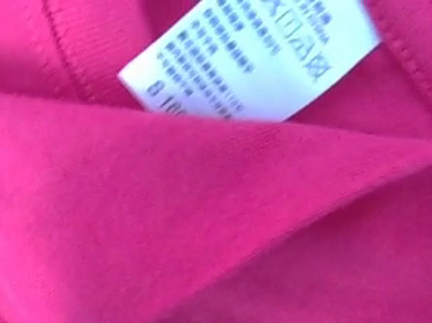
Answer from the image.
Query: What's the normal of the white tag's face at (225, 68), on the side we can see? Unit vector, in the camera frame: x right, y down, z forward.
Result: x=-0.19, y=0.26, z=-0.95
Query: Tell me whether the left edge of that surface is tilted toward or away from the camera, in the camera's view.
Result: Away.
